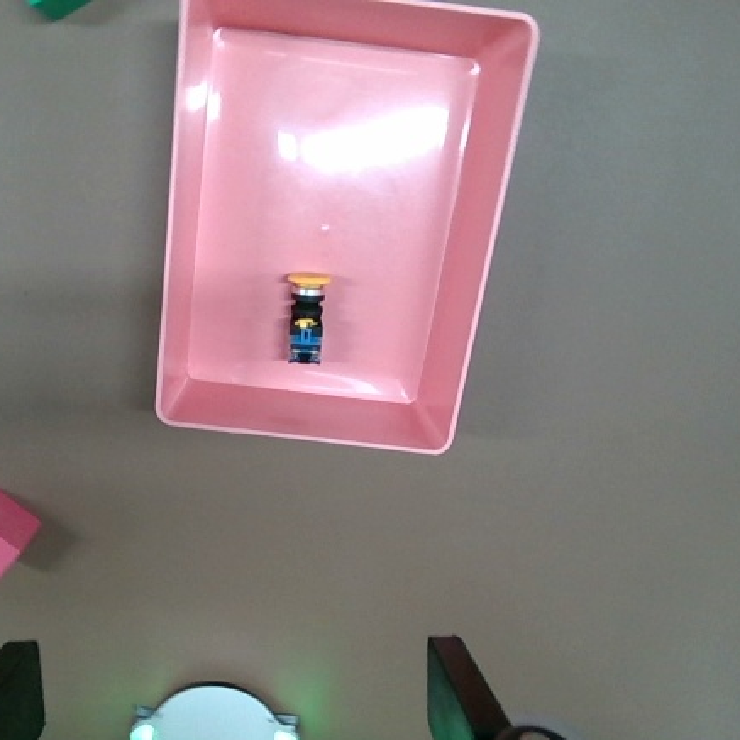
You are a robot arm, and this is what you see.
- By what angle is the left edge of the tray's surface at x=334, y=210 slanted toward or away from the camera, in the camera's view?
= Toward the camera by 4 deg.
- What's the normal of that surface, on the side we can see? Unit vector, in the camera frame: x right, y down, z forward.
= x=0.11, y=0.27, z=-0.96
